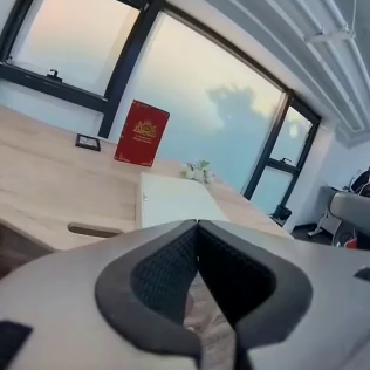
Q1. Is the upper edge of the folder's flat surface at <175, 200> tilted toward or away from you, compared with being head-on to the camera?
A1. Away from me.

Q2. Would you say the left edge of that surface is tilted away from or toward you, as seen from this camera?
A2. Toward me.

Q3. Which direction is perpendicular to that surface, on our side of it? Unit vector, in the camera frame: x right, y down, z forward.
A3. (0.33, -0.86, -0.39)

